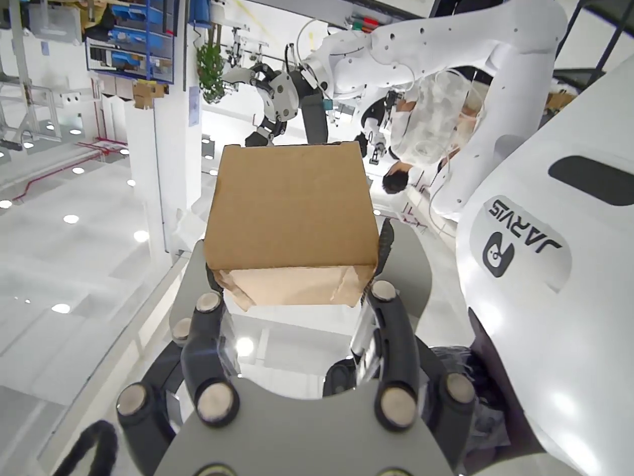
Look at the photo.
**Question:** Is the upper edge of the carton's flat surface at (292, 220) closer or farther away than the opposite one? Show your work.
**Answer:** Normal (right, down, forward): x=0.01, y=-0.44, z=-0.90
Result: Farther away.

